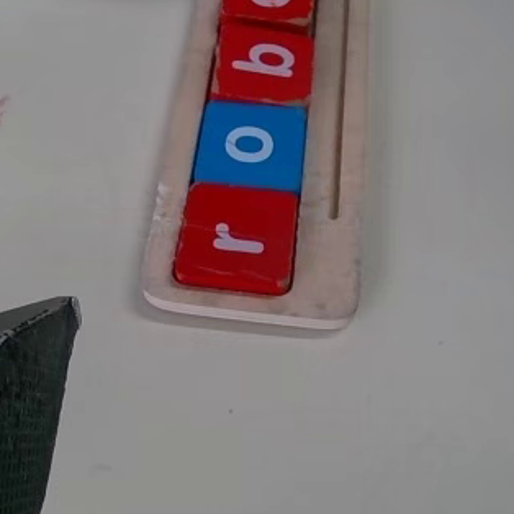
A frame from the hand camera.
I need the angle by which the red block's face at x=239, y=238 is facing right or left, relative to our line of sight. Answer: 2° right
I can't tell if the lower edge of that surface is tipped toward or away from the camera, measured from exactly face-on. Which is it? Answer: toward
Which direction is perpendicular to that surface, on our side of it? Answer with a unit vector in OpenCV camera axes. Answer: (0.06, -0.48, -0.88)
